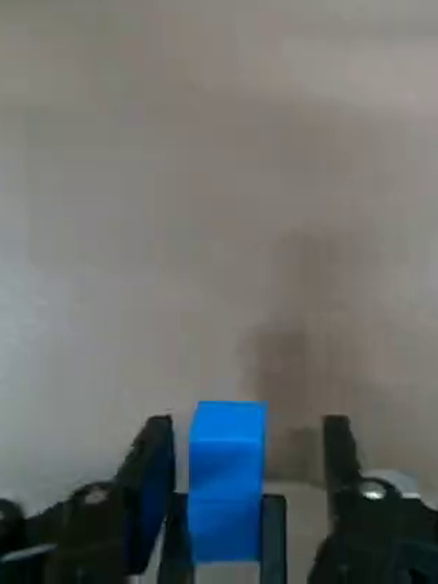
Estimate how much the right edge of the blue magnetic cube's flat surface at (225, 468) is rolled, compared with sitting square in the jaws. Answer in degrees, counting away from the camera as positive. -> 1
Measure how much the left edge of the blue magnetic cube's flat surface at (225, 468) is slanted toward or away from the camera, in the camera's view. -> 6 deg away.
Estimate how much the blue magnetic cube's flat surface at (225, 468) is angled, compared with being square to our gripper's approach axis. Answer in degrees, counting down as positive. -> 6
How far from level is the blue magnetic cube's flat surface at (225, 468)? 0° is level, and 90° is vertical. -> 5 deg.
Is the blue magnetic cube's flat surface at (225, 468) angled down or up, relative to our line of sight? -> Down.
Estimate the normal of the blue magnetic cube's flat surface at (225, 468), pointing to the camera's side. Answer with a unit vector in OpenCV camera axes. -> x=-0.10, y=0.30, z=-0.95
